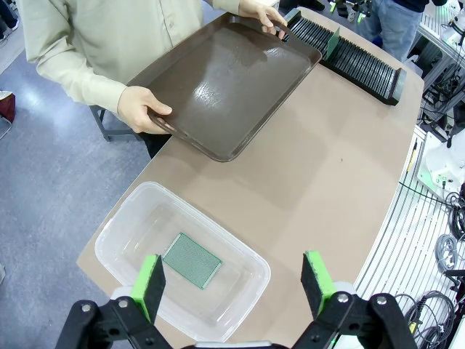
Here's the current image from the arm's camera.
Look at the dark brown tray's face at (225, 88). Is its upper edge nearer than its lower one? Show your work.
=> Normal (right, down, forward): [0.00, -0.36, -0.93]
Result: No.
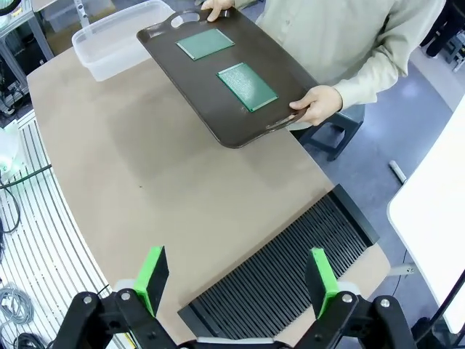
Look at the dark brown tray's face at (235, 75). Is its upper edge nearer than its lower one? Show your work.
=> Normal (right, down, forward): [0.16, -0.37, -0.92]
Result: No.
